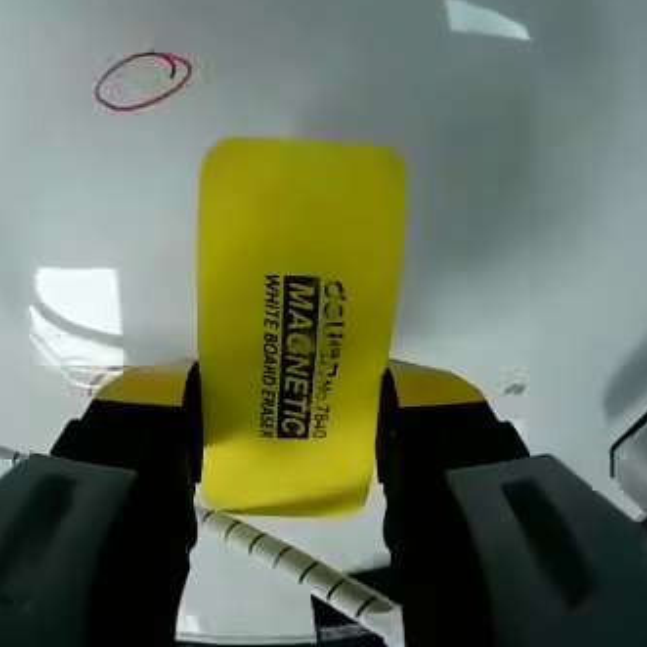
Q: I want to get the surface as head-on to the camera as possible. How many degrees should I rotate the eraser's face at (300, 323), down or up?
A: Turn it 17 degrees up.
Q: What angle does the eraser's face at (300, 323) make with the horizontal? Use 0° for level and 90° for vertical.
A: 4 degrees.
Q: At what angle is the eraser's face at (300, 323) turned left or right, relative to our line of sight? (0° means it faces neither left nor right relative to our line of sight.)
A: 2 degrees right.
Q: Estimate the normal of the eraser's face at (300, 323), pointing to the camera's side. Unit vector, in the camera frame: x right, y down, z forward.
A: [0.08, 0.29, -0.95]
